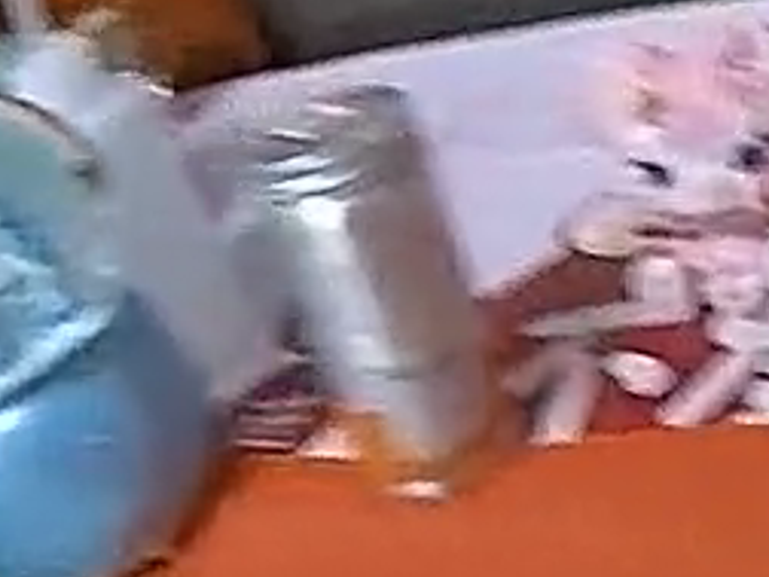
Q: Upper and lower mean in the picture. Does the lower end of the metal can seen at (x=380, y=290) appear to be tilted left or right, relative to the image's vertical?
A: Right.
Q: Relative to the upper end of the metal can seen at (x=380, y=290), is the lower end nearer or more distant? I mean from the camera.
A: More distant.
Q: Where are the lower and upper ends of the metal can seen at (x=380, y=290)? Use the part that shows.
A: (x=453, y=483) and (x=313, y=96)
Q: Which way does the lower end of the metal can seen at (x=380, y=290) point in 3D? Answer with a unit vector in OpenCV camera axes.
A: (0.35, 0.89, 0.30)
